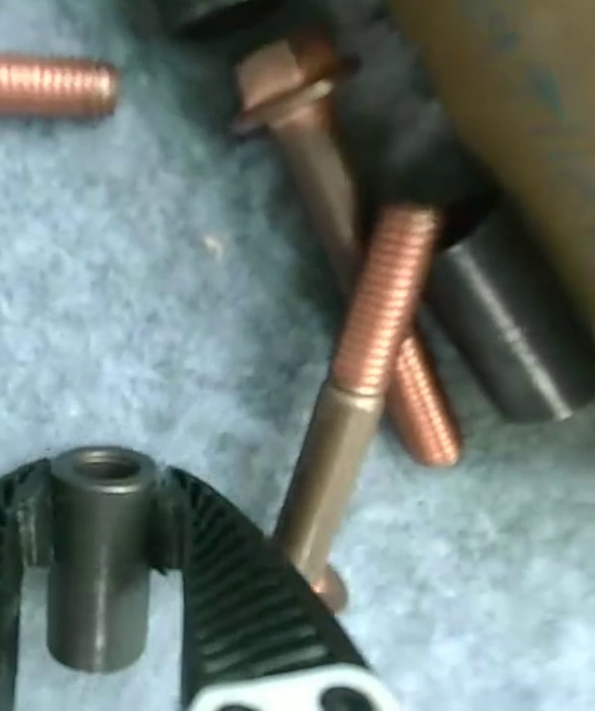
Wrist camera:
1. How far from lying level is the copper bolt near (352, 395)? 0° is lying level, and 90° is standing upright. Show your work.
Ends: upper (420, 206); lower (286, 578)
Axis, lower to upper (right, down, forward): (0.30, -0.93, -0.24)
Up: (0.24, 0.27, -0.93)
Result: 3°
